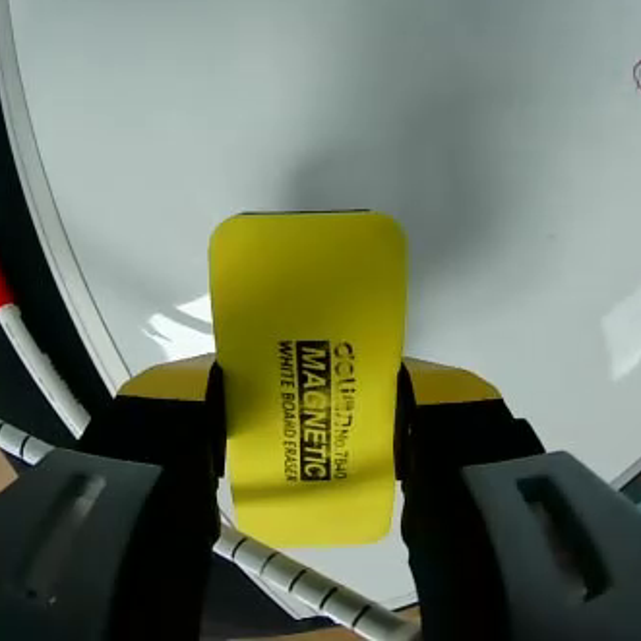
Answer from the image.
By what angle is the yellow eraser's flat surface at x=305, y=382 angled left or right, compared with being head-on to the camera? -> 1 degree right.
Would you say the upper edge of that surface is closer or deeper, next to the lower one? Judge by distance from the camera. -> Closer.
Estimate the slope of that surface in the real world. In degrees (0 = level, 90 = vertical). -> 4 degrees.
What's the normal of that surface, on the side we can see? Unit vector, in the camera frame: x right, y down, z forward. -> (0.05, 0.22, -0.97)
